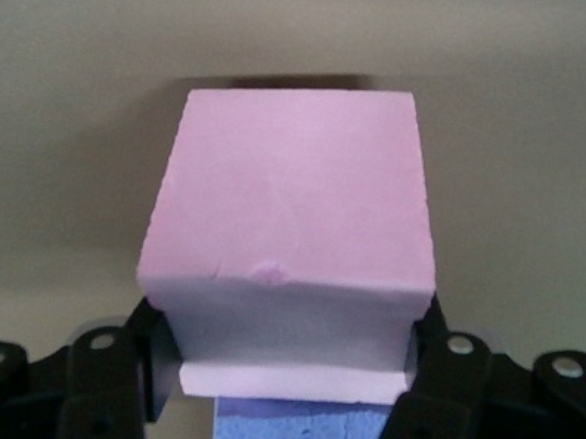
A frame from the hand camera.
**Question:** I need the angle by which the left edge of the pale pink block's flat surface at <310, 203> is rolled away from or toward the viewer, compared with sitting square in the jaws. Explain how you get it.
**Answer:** Normal (right, down, forward): x=-0.03, y=-0.53, z=-0.85
Line between the fingertips: x=1.00, y=-0.01, z=-0.07
Result: 2 degrees toward the viewer.

